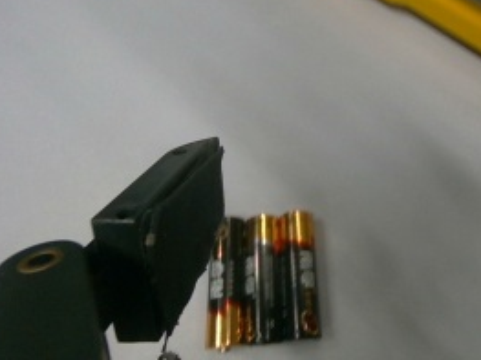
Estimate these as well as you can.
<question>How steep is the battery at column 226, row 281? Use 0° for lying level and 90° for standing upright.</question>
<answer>3°.</answer>
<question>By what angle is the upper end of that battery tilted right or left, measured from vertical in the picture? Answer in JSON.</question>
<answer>{"direction": "right", "degrees": 3}</answer>
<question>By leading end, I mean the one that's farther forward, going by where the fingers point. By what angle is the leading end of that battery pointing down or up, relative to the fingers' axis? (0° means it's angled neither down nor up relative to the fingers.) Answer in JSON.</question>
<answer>{"direction": "up", "degrees": 47}</answer>
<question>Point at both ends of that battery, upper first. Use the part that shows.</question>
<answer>column 230, row 218 and column 222, row 350</answer>
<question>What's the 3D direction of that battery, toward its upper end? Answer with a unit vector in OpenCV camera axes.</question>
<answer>x=0.04, y=-0.94, z=0.34</answer>
